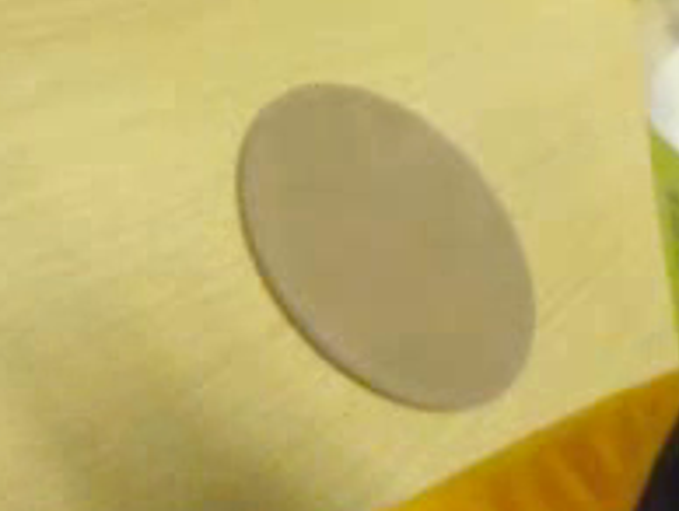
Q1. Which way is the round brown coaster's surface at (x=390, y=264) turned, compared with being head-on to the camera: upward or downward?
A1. upward

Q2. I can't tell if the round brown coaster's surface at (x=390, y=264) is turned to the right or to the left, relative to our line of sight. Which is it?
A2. to the right

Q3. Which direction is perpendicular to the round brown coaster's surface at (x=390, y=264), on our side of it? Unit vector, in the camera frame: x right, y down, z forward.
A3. (0.63, -0.39, -0.68)

